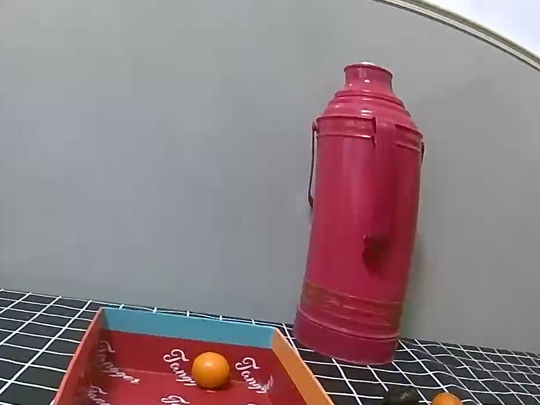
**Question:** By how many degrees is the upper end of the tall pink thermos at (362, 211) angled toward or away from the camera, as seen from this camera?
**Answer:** 0 degrees

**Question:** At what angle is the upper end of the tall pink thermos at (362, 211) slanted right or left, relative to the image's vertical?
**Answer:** right by 5 degrees

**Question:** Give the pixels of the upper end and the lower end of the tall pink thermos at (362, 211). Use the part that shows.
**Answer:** (363, 61) and (339, 360)

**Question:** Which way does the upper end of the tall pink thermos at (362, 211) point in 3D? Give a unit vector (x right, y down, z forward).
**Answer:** (0.09, -1.00, -0.02)

